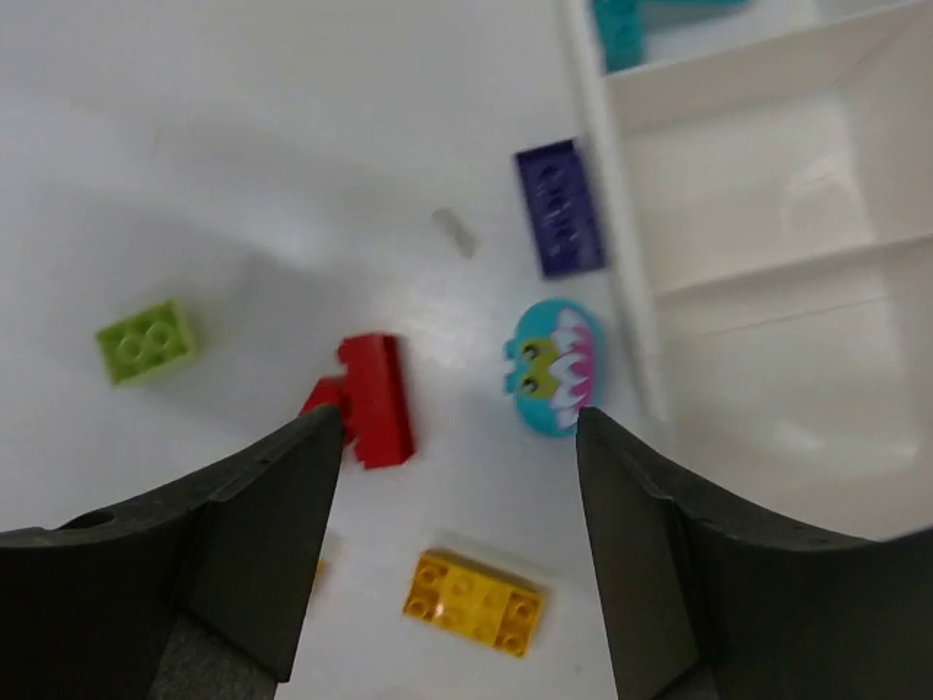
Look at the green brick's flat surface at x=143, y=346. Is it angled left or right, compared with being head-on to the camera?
Left.
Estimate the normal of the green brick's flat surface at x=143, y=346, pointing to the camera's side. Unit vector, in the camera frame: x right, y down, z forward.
[-0.07, 0.00, -1.00]
